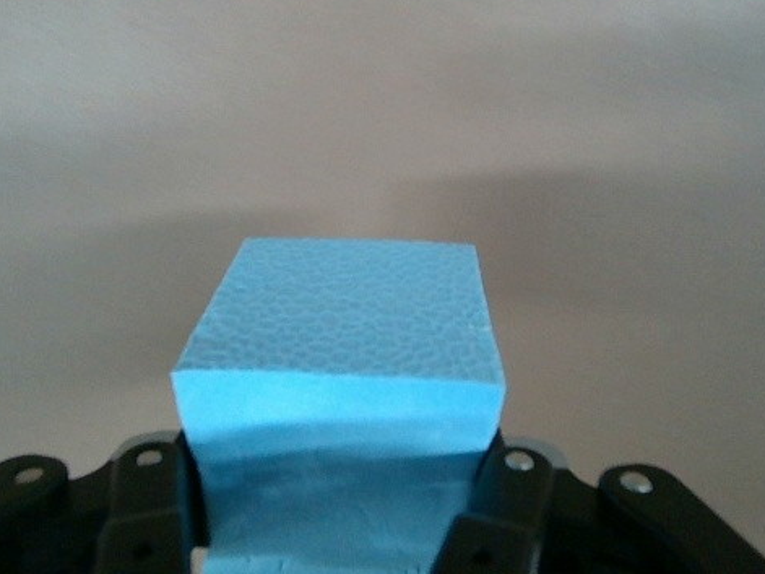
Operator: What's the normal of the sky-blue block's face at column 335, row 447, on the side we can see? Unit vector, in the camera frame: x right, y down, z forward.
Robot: x=-0.01, y=0.46, z=-0.89
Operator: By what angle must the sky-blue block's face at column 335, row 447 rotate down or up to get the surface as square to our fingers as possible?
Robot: Turn it 14 degrees up
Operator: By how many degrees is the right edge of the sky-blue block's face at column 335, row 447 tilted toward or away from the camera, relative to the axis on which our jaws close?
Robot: 0 degrees
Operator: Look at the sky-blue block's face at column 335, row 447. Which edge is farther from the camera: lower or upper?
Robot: Lower
